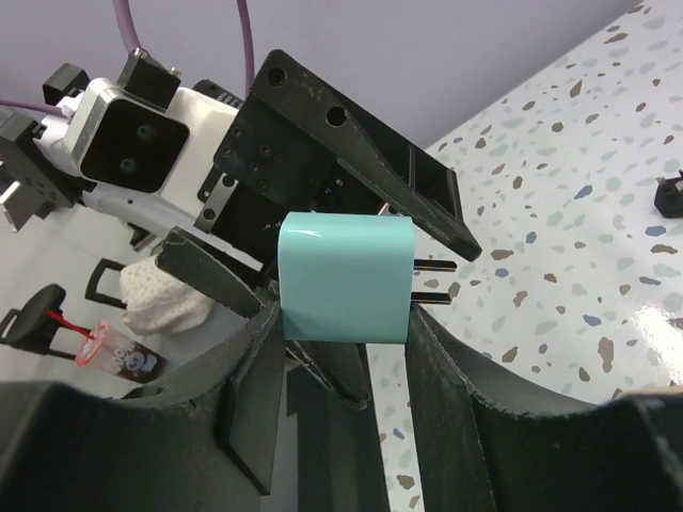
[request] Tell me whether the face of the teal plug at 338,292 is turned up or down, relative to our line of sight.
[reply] down
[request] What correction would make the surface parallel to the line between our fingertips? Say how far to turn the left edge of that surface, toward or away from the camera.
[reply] turn it toward the camera by 4 degrees
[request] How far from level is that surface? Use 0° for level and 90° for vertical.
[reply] 69 degrees
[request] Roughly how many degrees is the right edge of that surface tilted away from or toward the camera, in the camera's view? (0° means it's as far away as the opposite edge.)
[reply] toward by 7 degrees
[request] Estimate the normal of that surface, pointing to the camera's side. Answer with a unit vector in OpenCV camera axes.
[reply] (-0.10, 0.39, -0.92)
